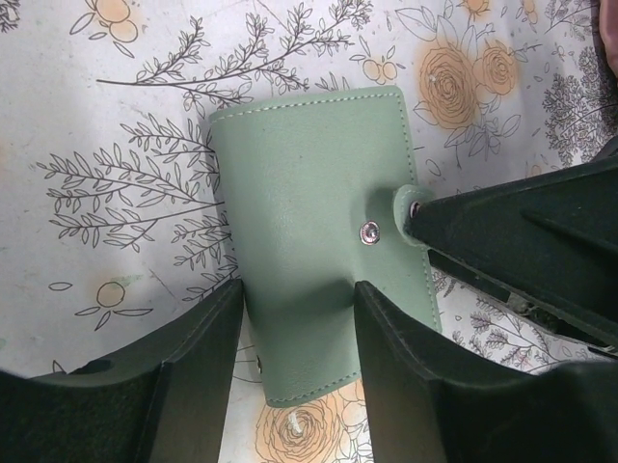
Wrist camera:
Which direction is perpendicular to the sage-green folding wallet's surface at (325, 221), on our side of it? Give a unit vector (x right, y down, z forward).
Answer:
[0.44, 0.02, -0.90]
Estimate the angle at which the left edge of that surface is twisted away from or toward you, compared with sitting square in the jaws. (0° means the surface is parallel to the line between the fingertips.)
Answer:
25° toward me.
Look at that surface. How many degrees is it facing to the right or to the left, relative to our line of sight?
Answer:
28° to the right.
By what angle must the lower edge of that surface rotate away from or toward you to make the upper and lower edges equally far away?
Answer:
0°.
